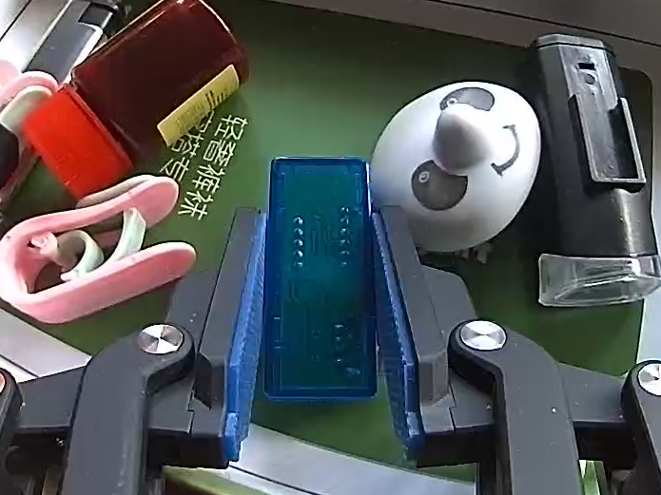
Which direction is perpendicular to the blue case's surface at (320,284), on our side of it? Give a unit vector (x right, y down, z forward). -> (-0.06, -0.19, -0.98)
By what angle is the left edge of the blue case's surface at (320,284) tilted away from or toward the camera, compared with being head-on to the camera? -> Away by 5 degrees.
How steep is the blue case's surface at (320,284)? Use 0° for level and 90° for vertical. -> 11 degrees.
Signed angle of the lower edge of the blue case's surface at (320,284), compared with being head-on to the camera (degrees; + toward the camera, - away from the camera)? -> 7
